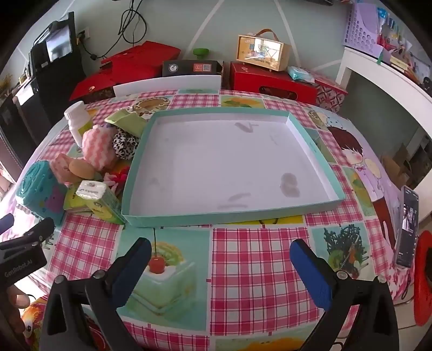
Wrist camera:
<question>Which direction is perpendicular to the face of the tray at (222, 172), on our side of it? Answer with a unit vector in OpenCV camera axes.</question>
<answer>x=0.02, y=-0.64, z=-0.76</answer>
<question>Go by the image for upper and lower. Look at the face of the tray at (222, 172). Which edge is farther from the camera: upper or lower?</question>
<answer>the upper edge</answer>
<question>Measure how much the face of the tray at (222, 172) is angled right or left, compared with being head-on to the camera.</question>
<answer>right by 4°</answer>
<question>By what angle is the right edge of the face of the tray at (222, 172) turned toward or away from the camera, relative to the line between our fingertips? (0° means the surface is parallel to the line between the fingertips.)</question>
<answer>away from the camera by 2°</answer>
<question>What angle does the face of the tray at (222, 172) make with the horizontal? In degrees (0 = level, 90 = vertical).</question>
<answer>0°</answer>
